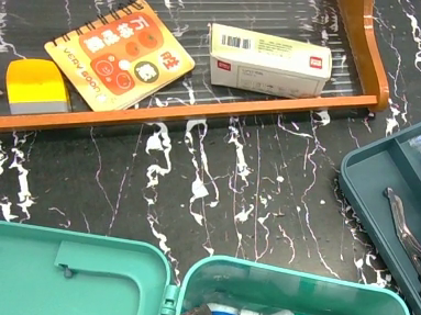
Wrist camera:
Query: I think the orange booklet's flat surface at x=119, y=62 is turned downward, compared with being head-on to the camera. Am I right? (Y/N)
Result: N
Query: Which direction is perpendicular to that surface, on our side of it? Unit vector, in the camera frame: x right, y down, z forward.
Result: (0.08, -0.37, -0.93)
